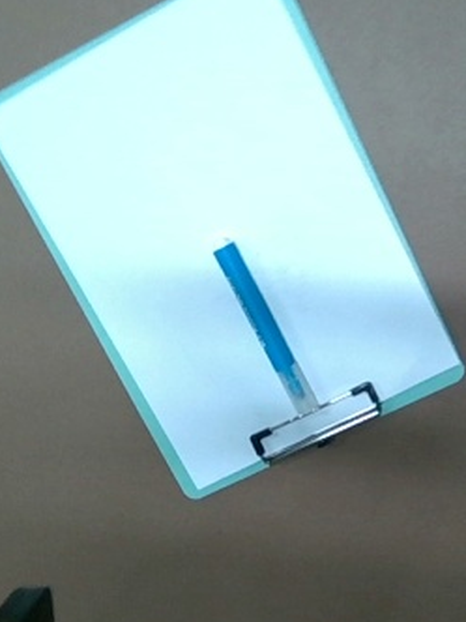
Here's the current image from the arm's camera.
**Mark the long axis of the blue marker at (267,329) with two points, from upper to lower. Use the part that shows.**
(223,244) and (310,413)

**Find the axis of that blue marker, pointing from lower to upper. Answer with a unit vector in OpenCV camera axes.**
[-0.46, -0.88, -0.13]

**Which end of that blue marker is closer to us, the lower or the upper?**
Upper

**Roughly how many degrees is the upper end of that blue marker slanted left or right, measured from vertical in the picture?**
27° left

